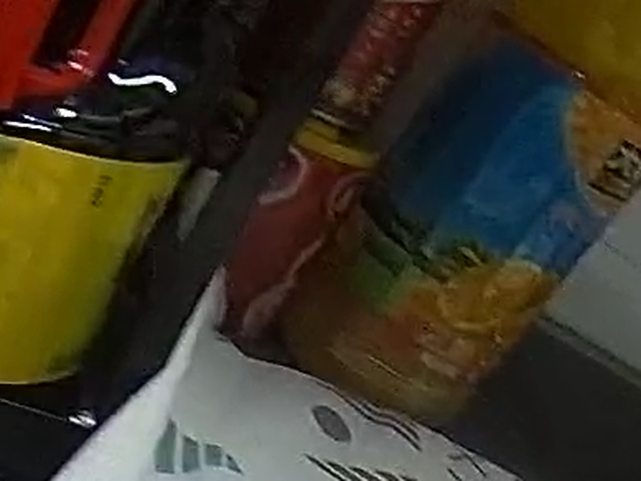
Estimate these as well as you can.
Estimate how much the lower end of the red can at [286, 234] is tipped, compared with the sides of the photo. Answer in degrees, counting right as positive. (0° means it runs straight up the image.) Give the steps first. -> Ends: lower [229, 338]; upper [343, 132]
Result: -29
